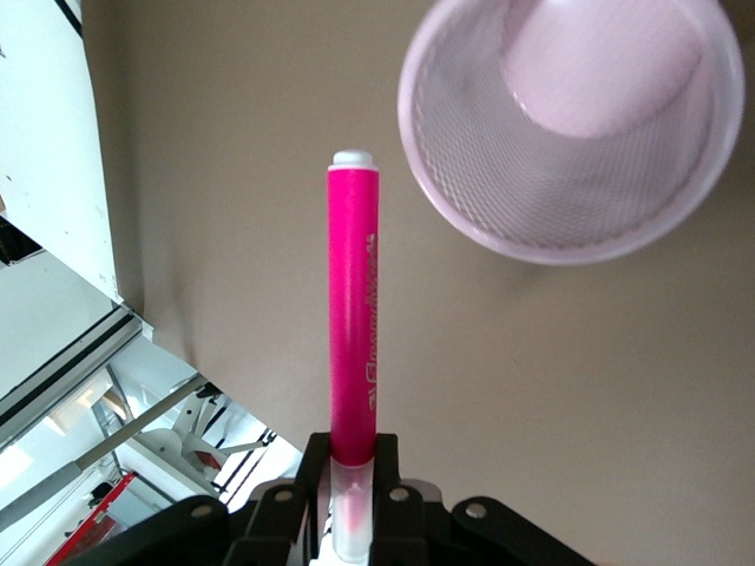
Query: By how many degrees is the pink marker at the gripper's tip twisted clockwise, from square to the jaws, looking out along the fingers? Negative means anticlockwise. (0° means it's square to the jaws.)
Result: 3
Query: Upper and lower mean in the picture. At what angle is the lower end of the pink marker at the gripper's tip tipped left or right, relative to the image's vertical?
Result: 1° left
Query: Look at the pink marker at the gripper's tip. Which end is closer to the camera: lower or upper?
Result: upper
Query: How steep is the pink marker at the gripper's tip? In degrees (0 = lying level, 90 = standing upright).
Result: 28°
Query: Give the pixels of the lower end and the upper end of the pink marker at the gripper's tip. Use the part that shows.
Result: (349, 562) and (356, 150)
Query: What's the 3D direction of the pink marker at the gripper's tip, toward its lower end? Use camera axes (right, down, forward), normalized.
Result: x=-0.03, y=0.97, z=0.22
